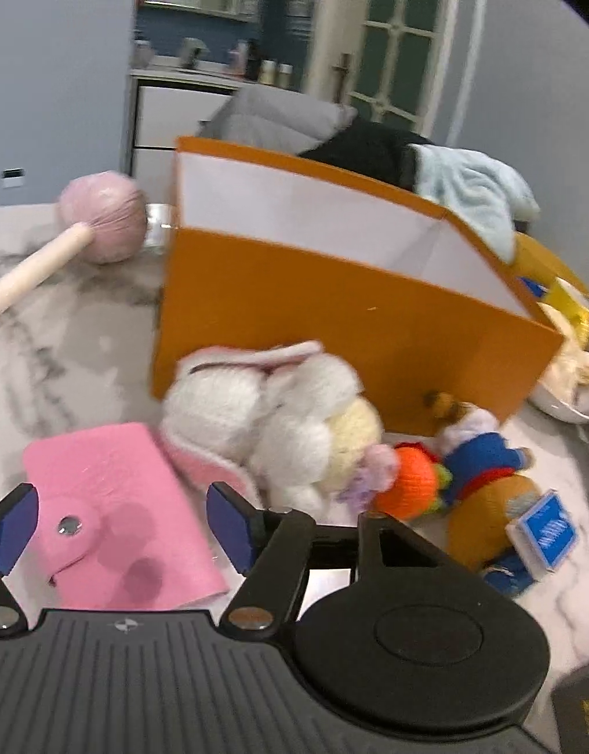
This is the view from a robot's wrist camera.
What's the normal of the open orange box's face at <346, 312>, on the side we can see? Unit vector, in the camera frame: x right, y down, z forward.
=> [0.16, 0.68, -0.72]
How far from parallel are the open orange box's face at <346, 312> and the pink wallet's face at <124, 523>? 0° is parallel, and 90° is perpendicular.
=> 89°
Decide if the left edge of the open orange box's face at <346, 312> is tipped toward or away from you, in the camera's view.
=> Toward me
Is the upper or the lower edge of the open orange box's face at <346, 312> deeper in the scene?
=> The lower edge
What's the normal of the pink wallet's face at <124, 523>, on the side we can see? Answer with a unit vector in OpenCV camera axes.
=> [0.39, -0.70, -0.60]
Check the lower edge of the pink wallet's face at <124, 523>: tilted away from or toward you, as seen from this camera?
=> Toward me
